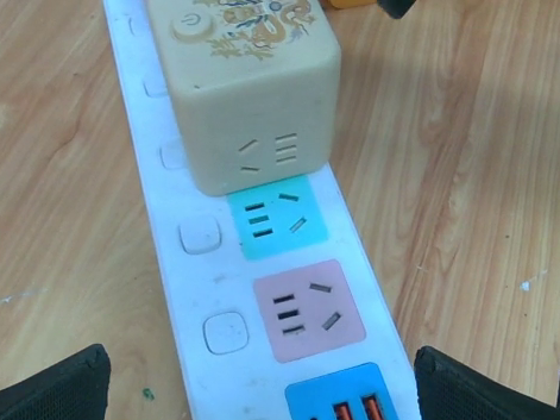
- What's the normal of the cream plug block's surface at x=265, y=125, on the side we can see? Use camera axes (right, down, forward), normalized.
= (0.27, 0.79, -0.55)
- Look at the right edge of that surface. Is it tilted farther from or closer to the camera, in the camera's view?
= Farther from the camera.
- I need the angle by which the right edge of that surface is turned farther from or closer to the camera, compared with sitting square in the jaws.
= 16 deg farther from the camera.
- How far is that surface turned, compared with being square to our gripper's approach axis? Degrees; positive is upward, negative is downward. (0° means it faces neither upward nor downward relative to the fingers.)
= -14
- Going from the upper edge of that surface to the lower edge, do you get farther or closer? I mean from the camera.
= Farther.
